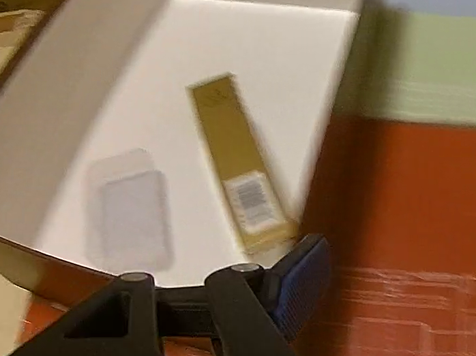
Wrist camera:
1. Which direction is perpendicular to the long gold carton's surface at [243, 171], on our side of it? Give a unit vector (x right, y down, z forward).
(-0.24, -0.53, -0.81)
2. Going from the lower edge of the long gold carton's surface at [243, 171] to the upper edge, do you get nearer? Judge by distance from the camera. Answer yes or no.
no
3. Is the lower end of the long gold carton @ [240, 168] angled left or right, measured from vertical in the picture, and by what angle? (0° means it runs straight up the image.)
20 degrees right
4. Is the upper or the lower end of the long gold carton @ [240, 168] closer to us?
lower
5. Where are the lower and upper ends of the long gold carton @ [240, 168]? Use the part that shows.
[274, 256] and [211, 79]
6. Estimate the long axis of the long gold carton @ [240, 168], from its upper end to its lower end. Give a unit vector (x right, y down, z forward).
(0.27, 0.77, -0.58)
